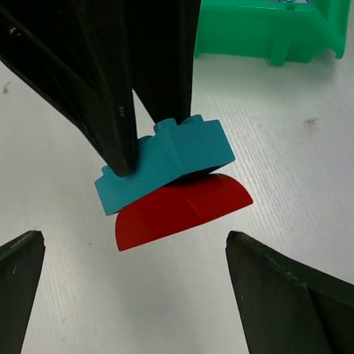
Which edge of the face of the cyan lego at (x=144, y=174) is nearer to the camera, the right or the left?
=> The right edge.
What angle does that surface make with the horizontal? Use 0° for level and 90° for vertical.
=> 46 degrees.
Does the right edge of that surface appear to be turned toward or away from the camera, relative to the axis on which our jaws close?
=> Toward the camera.
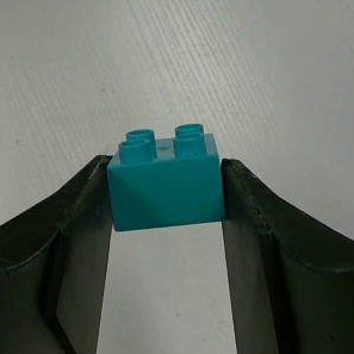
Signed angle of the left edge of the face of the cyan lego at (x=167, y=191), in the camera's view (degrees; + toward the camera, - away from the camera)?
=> -4
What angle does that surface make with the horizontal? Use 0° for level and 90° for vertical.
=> 27 degrees.
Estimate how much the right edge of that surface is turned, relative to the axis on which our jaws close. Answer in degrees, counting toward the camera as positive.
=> 2
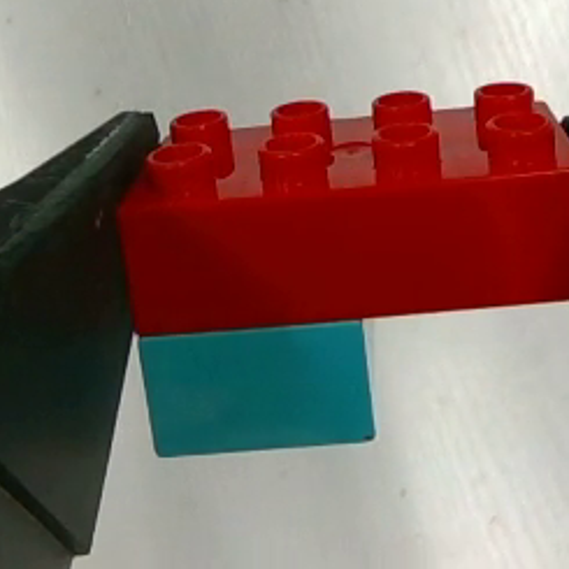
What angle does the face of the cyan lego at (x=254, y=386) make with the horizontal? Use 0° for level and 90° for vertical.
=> 29 degrees.
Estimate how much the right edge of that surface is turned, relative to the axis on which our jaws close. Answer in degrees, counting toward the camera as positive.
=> -3
